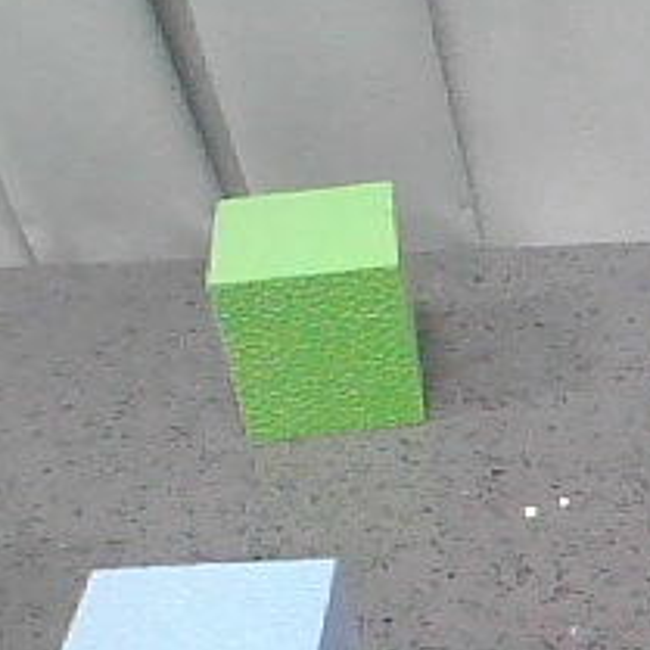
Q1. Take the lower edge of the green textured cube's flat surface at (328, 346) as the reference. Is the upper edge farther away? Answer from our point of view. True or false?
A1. False.

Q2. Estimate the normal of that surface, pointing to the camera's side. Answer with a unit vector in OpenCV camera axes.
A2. (0.00, 0.50, -0.87)

